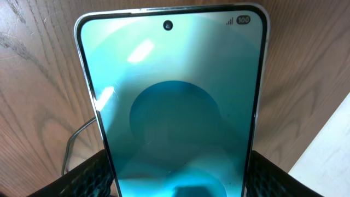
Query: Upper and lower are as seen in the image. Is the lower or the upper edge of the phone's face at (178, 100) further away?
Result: The lower edge
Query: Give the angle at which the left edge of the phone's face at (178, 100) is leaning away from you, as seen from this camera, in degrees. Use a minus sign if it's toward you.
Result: 1
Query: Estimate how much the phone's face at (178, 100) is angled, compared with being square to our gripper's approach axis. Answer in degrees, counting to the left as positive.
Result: 1
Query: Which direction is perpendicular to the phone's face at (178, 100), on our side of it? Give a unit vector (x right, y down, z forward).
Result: (-0.04, 0.37, -0.93)
